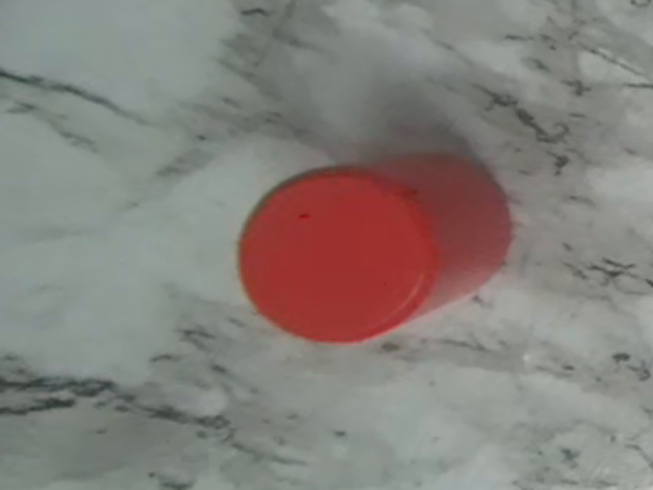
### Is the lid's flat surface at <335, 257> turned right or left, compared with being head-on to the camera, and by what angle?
25° left

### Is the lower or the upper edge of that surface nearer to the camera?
Upper

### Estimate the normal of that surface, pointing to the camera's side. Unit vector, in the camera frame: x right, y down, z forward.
(-0.42, 0.15, -0.90)

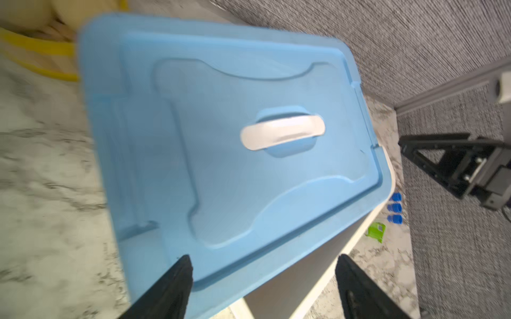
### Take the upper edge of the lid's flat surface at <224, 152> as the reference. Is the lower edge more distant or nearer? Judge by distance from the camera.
Nearer

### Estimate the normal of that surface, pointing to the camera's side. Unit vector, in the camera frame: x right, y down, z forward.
(0.42, -0.21, -0.89)

